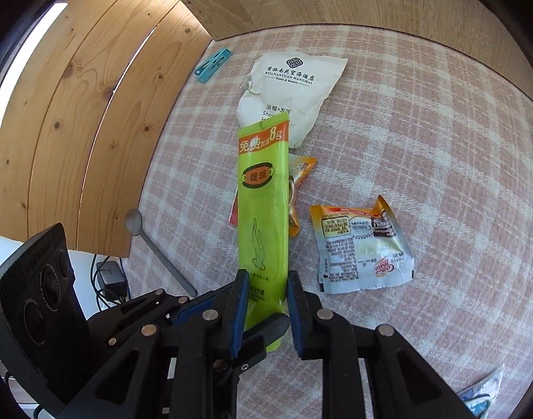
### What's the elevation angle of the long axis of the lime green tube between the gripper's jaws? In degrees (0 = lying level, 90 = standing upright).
2°

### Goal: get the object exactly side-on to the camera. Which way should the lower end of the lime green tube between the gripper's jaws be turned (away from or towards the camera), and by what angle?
turn it 5° away from the camera

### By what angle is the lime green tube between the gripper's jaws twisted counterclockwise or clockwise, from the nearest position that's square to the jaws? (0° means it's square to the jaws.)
2° counterclockwise

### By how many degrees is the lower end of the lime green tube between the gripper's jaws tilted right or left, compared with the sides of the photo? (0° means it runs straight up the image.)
2° right

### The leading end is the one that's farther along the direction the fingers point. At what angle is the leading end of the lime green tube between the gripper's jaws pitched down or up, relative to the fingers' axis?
72° up

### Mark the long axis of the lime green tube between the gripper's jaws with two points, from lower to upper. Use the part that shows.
(267,327) and (261,112)

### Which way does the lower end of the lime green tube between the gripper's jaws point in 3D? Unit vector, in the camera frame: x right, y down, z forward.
(0.03, 0.99, -0.12)

